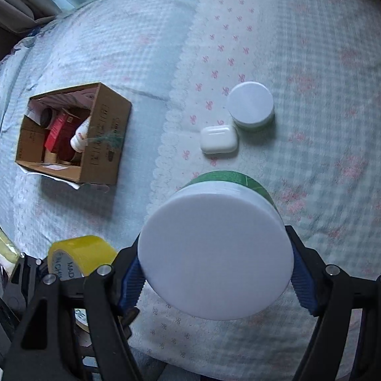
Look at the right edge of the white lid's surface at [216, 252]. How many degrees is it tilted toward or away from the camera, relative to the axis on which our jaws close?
10 degrees toward
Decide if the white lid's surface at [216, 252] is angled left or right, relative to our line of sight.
Left
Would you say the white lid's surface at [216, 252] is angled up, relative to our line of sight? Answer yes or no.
No
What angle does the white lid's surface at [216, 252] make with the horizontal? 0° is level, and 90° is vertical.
12 degrees
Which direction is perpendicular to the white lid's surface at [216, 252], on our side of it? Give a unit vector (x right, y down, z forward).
(-0.29, 0.20, -0.94)
